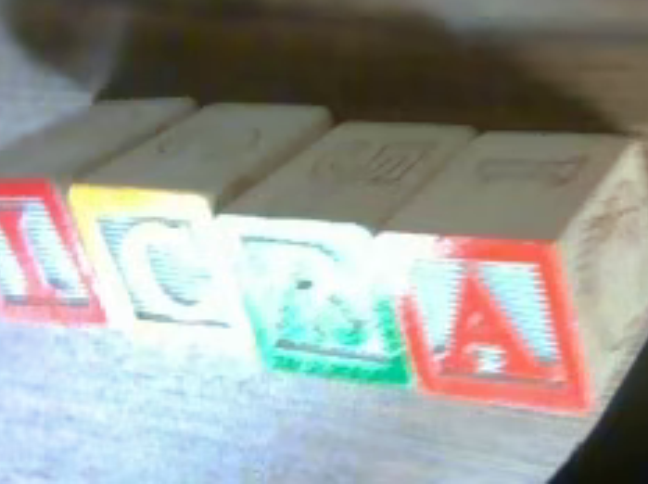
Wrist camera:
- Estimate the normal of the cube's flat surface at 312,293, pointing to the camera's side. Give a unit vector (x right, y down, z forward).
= x=-0.59, y=0.52, z=-0.62
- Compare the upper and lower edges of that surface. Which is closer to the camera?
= The upper edge.
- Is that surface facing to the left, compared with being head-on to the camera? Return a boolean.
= True
